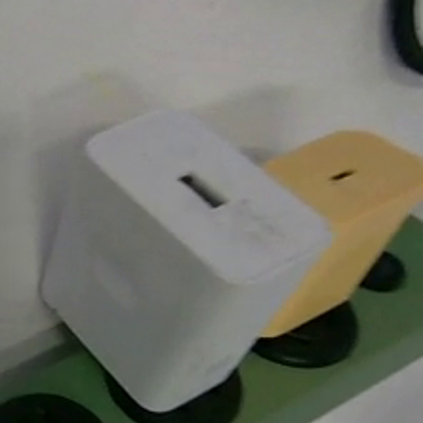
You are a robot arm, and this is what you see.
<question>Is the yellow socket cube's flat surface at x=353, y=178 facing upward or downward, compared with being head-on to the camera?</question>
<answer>up</answer>
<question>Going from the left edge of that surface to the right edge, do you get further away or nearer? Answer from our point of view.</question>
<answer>further away</answer>
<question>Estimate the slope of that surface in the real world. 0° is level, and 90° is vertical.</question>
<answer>52°</answer>
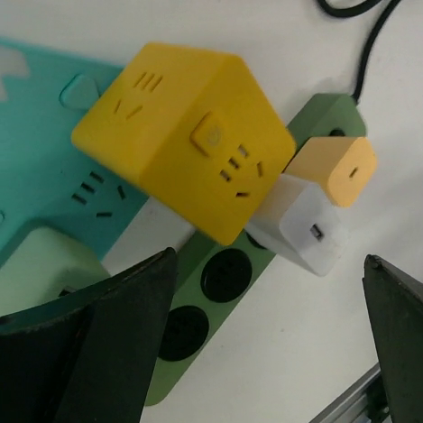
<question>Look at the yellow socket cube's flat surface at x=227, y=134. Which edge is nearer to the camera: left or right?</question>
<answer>left</answer>
